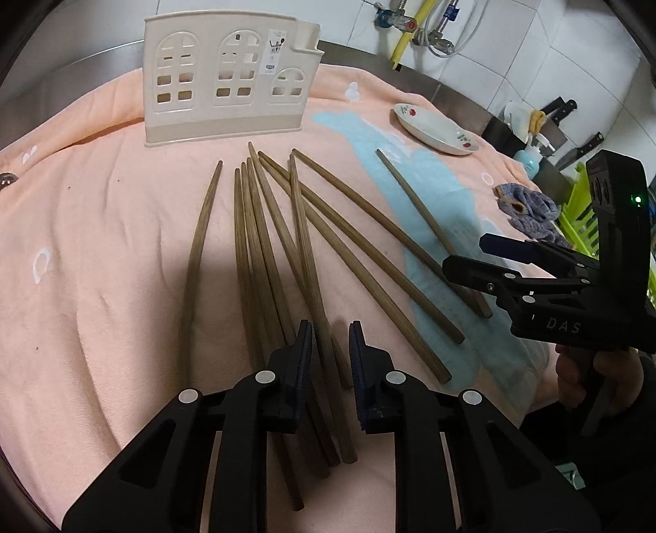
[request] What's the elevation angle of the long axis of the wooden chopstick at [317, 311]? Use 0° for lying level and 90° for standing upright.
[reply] 1°.
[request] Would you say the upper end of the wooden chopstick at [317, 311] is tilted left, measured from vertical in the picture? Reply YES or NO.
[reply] YES
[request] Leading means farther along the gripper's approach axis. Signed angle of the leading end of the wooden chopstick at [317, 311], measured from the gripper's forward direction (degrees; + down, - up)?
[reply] -41
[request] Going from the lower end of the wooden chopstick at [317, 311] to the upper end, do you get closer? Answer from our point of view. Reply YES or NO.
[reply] NO
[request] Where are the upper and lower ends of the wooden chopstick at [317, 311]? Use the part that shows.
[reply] [290, 155] and [351, 463]
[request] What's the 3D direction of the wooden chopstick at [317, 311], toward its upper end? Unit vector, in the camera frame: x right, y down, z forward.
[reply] x=-0.19, y=-0.82, z=0.54
